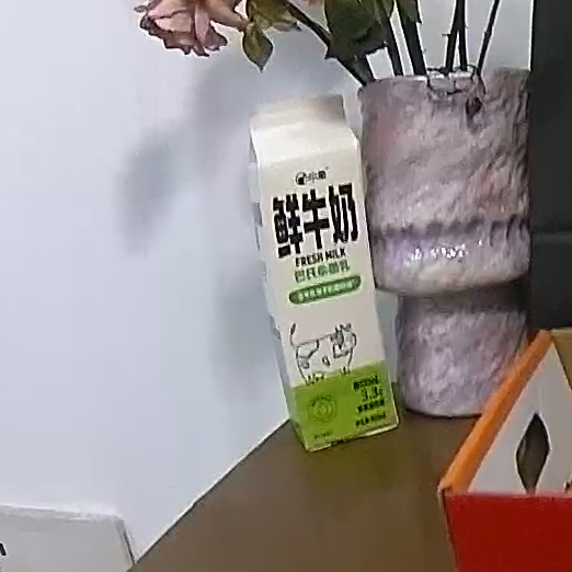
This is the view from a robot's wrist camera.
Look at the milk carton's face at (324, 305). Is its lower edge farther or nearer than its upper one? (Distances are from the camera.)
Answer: farther
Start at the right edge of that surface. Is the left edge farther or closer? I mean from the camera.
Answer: closer
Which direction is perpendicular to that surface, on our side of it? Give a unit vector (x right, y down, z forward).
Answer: [0.13, 0.13, -0.98]
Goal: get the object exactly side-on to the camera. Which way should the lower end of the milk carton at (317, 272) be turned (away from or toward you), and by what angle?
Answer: turn it 7° toward me
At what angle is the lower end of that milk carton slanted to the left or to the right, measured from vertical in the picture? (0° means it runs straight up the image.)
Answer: 7° right
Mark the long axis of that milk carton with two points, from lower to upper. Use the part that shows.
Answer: (347, 444) and (301, 98)
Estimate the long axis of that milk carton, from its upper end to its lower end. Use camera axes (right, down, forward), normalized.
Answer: [0.17, 0.98, 0.13]
